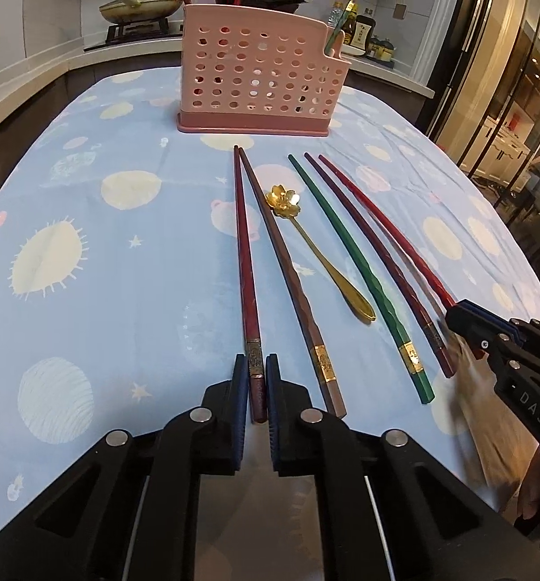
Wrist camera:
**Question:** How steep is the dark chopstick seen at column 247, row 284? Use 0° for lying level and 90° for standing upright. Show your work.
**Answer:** Ends: lower column 260, row 422; upper column 235, row 146
Axis, upper to lower (right, down, forward): (0.12, 0.84, -0.53)
Up: (0.19, -0.53, -0.83)
Result: 1 degree

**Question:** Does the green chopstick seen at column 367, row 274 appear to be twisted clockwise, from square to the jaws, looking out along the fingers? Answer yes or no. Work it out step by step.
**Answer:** Ends: upper column 289, row 155; lower column 429, row 403
Axis, lower to upper (right, down, forward): (-0.31, -0.82, 0.47)
Fingers: (-0.06, -0.27, 0.96)
Result: no

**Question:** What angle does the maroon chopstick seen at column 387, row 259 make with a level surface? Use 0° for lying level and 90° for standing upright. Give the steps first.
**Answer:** Ends: lower column 452, row 376; upper column 305, row 153
Axis, upper to lower (right, down, forward): (0.36, 0.82, -0.45)
Up: (0.19, -0.53, -0.83)
Result: 0 degrees

